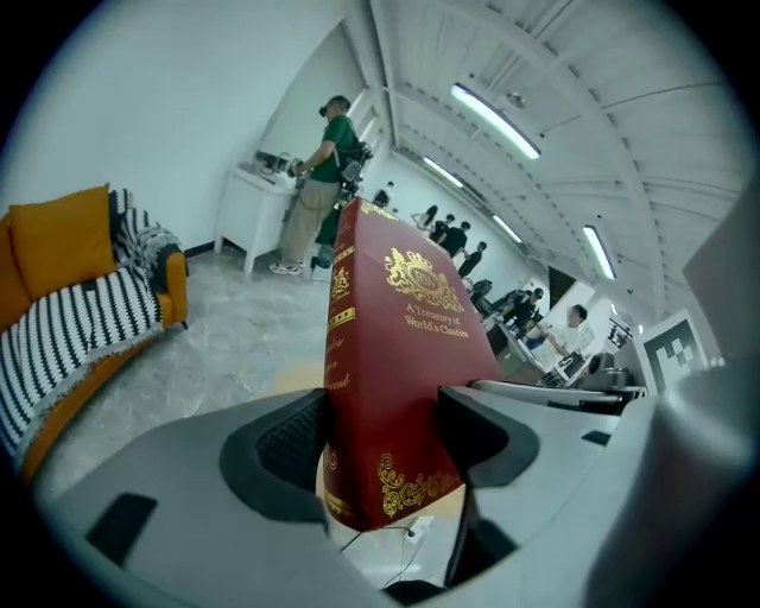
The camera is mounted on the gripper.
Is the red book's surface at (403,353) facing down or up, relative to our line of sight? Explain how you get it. Normal (right, down, forward): (0.57, -0.46, -0.68)
Result: Up
